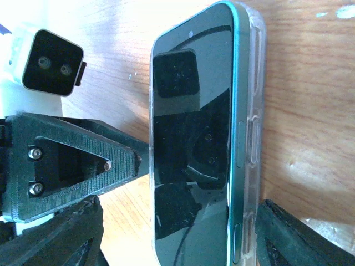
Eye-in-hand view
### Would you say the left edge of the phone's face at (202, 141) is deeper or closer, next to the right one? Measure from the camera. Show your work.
Normal (right, down, forward): [-0.80, 0.05, -0.60]
Result: deeper

